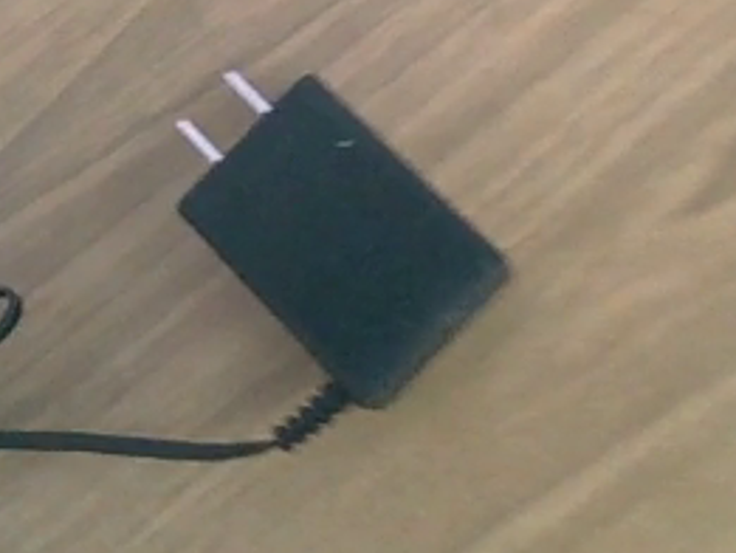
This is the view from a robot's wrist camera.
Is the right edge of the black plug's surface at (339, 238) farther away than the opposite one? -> Nope.
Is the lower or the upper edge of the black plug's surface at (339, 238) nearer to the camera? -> Lower.
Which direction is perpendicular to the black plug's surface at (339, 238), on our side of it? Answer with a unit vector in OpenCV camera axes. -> x=-0.21, y=-0.12, z=-0.97
